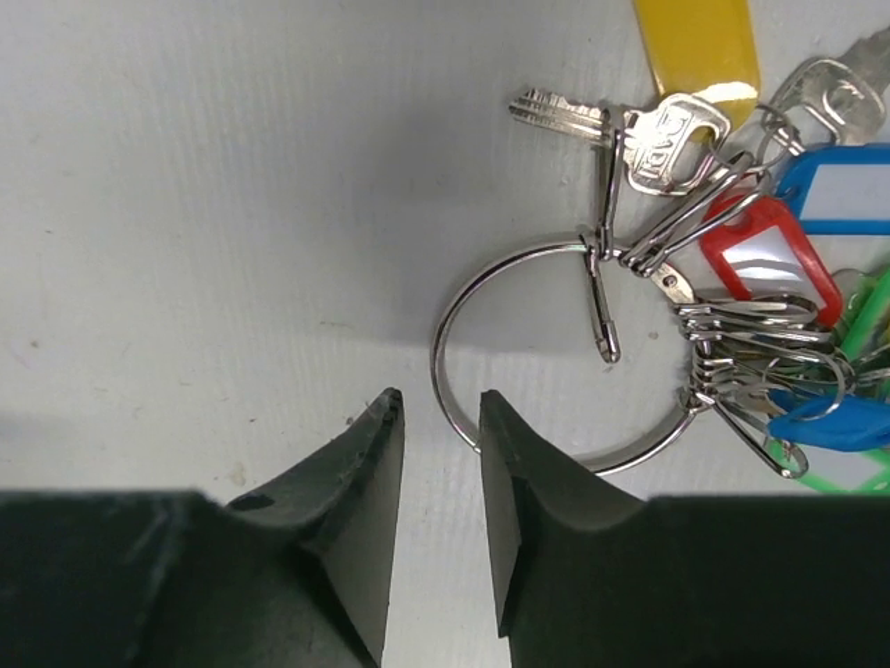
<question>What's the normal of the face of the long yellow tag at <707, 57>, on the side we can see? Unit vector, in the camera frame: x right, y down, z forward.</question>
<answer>x=-0.13, y=0.47, z=-0.87</answer>
